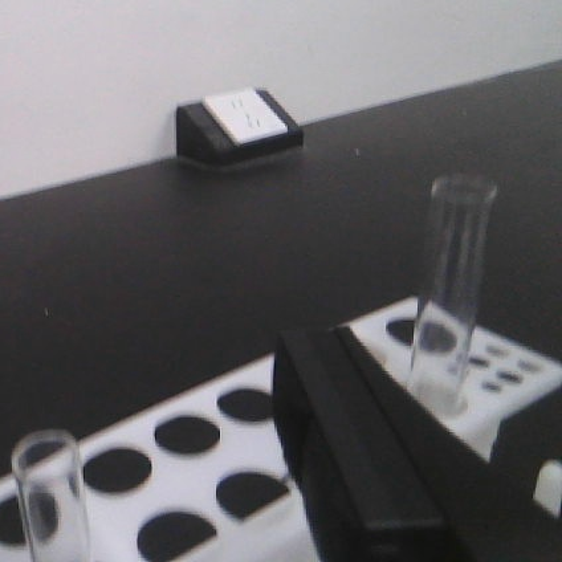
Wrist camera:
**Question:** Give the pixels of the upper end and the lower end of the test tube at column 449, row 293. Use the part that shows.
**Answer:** column 465, row 174 and column 432, row 414

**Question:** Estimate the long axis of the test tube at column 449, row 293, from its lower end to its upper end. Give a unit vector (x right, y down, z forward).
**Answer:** (0.03, -0.88, -0.47)

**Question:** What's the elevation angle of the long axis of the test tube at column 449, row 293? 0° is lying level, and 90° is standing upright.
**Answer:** 89°.

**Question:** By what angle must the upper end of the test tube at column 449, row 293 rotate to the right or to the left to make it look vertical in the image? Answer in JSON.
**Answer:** {"turn": "left", "degrees": 8}

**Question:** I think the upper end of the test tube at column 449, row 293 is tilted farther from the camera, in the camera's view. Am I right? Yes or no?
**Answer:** No.

